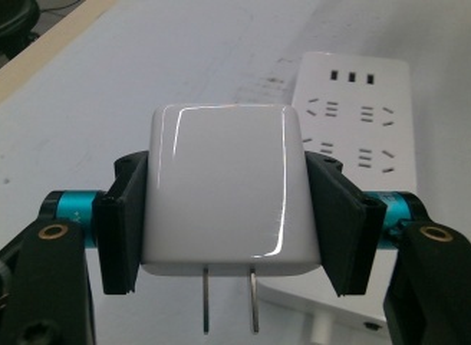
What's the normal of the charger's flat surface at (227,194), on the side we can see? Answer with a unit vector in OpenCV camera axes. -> (0.05, -0.39, -0.92)
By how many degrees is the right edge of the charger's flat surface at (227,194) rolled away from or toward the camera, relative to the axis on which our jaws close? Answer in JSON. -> {"direction": "toward", "degrees": 4}
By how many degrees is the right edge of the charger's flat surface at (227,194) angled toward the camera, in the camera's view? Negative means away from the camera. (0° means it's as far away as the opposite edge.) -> -1
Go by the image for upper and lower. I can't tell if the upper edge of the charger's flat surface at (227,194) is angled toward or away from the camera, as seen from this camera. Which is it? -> Away
